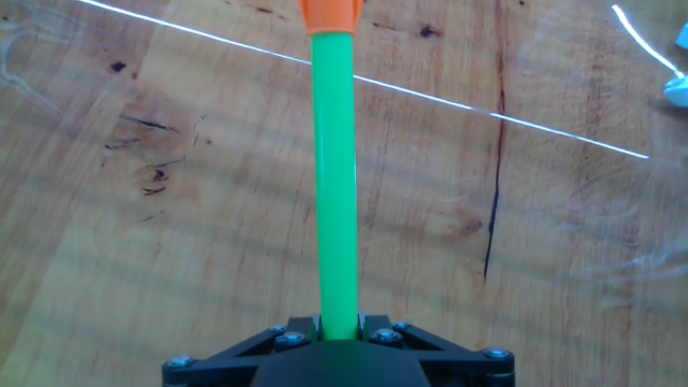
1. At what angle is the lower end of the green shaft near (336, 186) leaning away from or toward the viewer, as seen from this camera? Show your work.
Ends: lower (342, 339); upper (330, 33)
Axis, upper to lower (right, down, forward): x=0.04, y=0.99, z=0.10
Result: 6 degrees away from the viewer
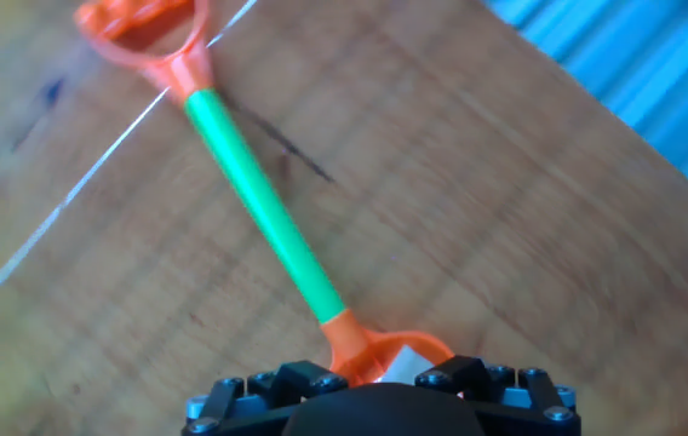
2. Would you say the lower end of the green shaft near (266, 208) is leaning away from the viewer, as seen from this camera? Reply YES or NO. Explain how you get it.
Ends: lower (334, 317); upper (194, 93)
Axis, upper to lower (right, down, forward): x=0.53, y=0.85, z=-0.07
Result: NO
